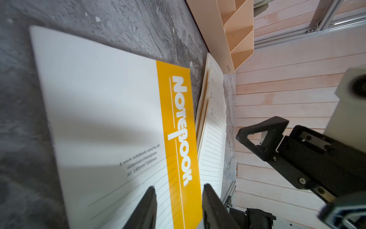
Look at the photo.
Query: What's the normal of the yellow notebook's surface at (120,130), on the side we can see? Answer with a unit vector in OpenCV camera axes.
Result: [0.85, -0.02, -0.53]
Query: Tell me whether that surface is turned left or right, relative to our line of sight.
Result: Right
